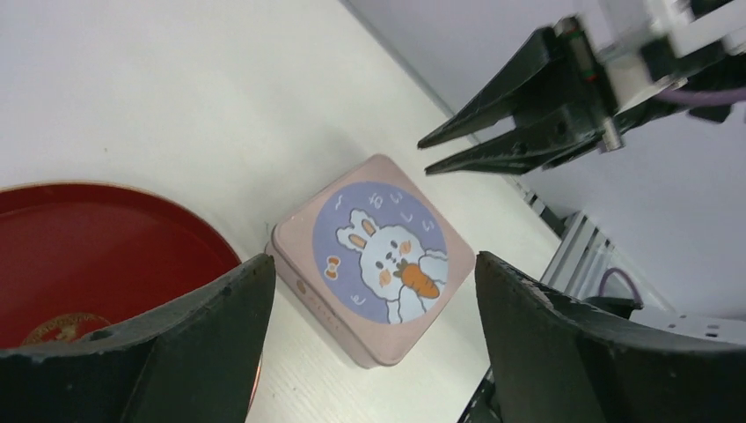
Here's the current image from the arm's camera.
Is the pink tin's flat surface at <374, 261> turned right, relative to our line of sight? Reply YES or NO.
YES
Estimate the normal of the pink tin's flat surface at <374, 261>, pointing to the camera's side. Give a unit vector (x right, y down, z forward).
(0.39, -0.39, -0.83)
